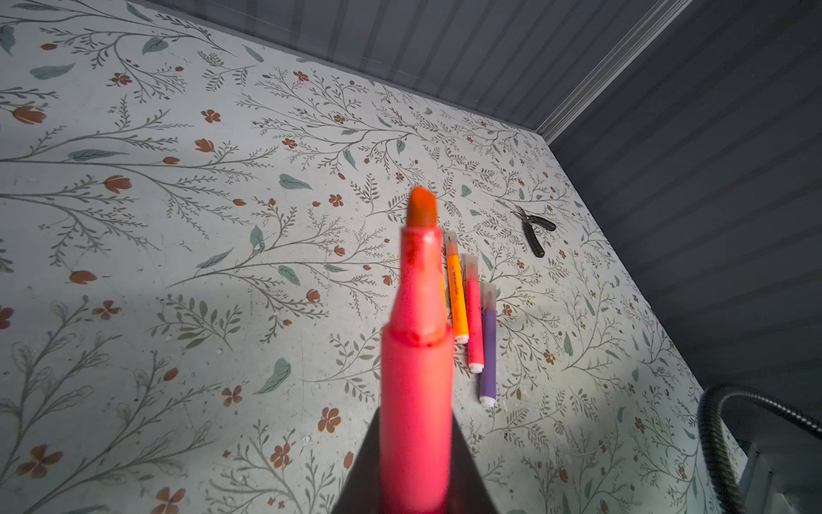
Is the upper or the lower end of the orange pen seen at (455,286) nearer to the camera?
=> the lower end
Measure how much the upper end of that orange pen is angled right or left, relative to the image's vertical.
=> 6 degrees left
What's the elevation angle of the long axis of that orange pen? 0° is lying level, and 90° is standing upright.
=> 0 degrees
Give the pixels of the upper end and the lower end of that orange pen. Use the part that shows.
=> (450,230) and (462,343)
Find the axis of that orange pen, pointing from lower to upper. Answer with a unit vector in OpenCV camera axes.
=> (-0.01, -0.83, 0.55)
